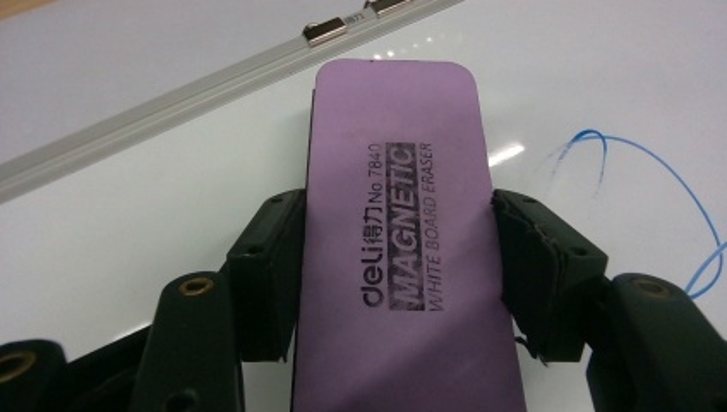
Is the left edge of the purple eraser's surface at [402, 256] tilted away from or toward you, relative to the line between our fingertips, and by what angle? 2° toward
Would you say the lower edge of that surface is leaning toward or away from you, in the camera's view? Toward
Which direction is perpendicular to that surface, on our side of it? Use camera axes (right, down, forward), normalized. [0.04, -0.38, -0.92]
